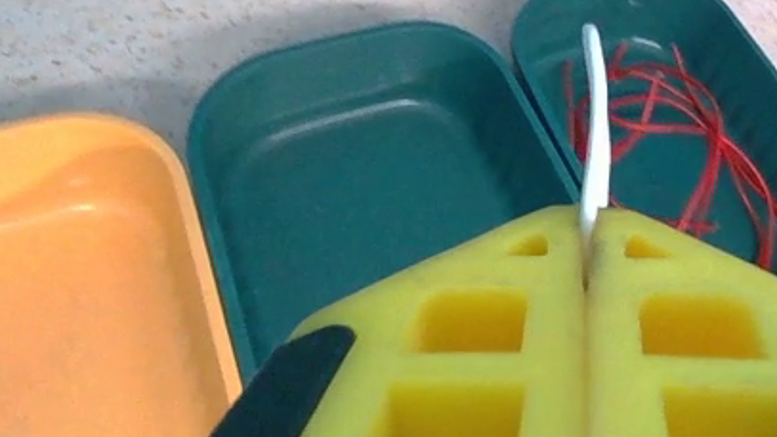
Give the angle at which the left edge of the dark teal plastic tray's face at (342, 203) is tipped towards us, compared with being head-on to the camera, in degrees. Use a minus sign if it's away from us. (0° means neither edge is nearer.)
5
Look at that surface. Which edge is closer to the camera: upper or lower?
the lower edge
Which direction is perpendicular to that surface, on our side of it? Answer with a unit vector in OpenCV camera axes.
x=0.12, y=-0.39, z=-0.91
